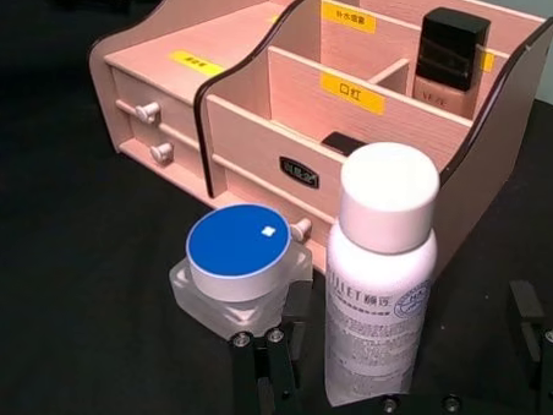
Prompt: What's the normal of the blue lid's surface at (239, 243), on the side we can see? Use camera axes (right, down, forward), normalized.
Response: x=-0.09, y=-0.74, z=-0.67

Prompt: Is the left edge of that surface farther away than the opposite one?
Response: yes

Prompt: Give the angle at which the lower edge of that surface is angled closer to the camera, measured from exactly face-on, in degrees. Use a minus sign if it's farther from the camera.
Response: 44

